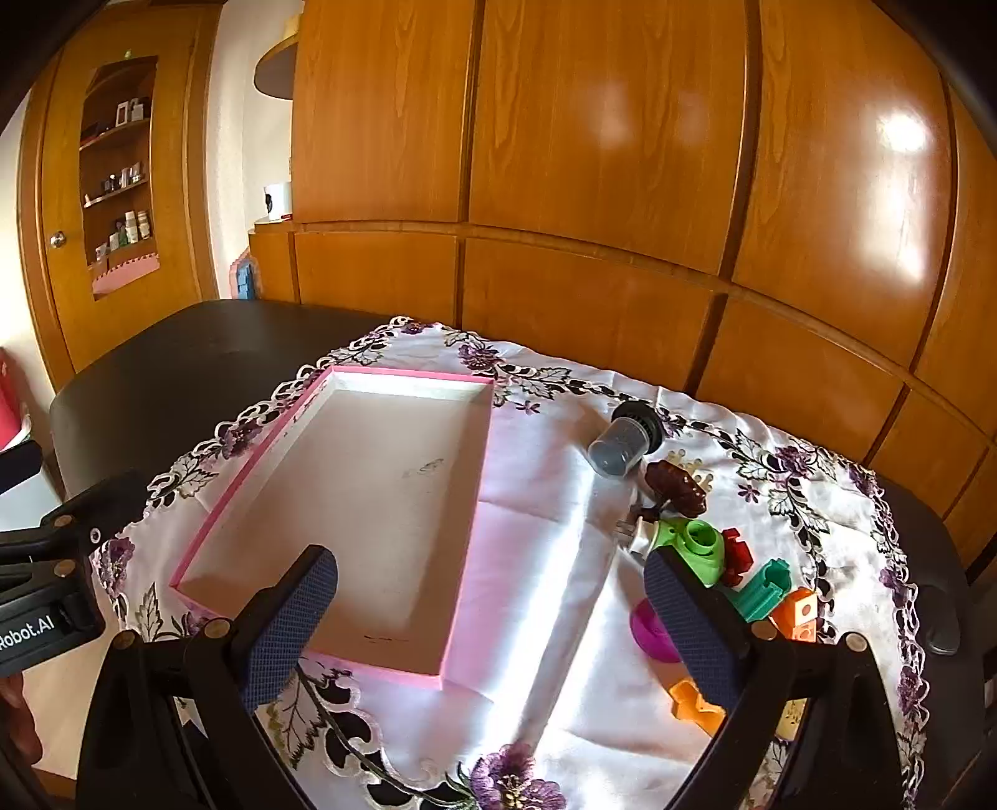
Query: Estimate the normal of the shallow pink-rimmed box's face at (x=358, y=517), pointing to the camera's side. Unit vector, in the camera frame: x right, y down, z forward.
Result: (0.08, -0.83, -0.55)
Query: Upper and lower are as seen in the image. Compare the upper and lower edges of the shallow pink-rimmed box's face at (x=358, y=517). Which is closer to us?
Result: the lower edge
